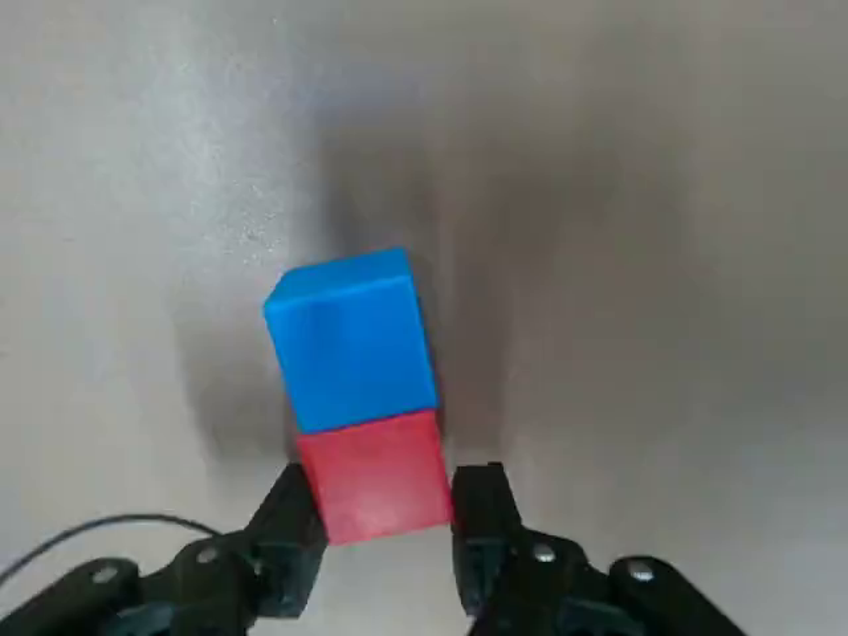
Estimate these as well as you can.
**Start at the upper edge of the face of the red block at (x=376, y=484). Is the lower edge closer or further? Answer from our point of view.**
further

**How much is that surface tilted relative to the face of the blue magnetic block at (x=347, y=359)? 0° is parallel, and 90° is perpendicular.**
1°

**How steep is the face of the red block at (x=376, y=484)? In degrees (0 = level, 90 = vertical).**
2°

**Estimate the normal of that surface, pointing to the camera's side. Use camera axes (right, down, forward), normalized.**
[0.05, 0.27, -0.96]

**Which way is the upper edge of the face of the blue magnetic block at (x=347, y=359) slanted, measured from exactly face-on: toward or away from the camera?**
toward

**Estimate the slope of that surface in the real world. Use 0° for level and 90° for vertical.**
2°

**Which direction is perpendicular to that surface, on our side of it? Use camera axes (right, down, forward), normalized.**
[0.06, 0.27, -0.96]

